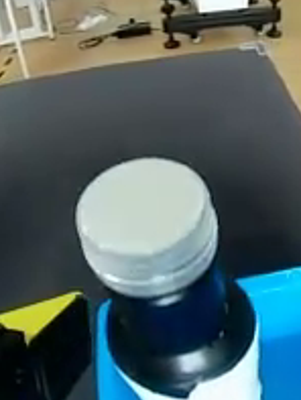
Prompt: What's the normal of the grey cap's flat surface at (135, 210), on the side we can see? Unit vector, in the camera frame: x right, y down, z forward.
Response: [-0.20, -0.57, -0.79]

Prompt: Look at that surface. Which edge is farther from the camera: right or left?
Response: the left edge

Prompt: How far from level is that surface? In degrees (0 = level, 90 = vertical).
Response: 9°

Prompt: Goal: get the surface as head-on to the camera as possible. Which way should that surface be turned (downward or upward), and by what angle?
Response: turn it downward by 35°

